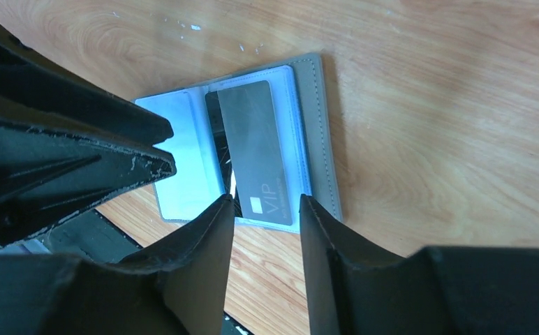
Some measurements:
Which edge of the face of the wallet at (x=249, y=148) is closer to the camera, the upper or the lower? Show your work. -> Normal (right, down, forward): x=-0.50, y=0.28, z=-0.82
Result: upper
